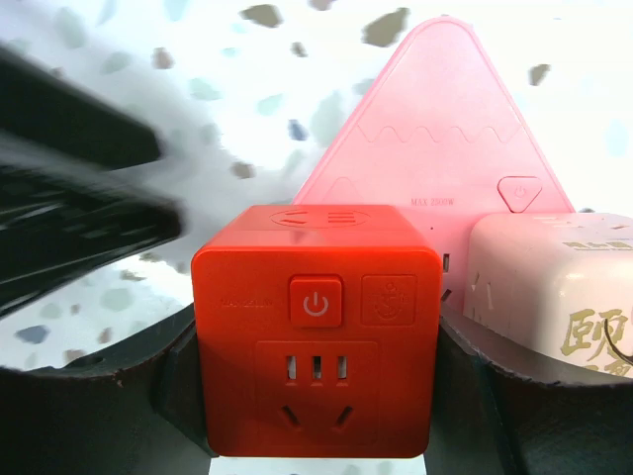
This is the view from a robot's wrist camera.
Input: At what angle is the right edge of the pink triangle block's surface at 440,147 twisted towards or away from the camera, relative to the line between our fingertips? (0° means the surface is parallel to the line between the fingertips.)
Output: 0°.
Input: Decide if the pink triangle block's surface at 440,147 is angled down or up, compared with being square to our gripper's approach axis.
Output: Up.
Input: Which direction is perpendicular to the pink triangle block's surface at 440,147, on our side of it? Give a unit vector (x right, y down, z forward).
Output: (-0.02, 0.21, -0.98)
